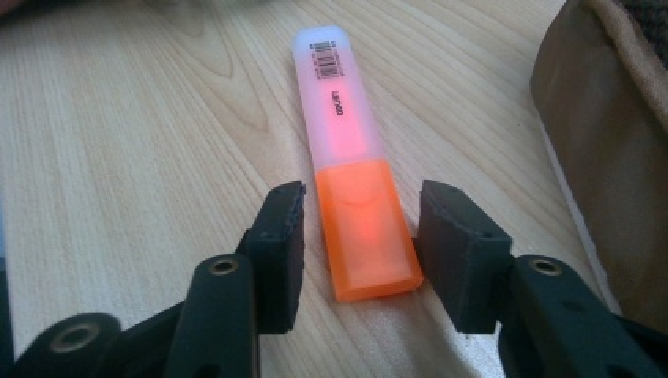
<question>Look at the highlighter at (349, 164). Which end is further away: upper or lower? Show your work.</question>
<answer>Ends: upper (318, 26); lower (380, 296)
Axis, lower to upper (right, down, forward): [-0.16, -0.85, 0.51]
Result: upper</answer>
